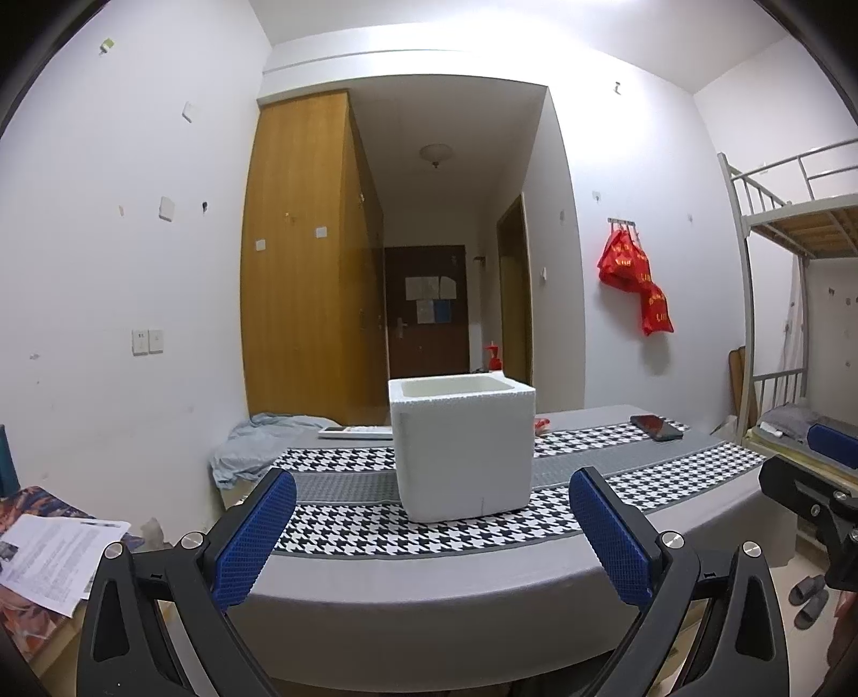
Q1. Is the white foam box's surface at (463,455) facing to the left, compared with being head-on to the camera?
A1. No

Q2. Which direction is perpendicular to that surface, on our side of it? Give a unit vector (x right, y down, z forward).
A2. (0.14, 0.03, -0.99)

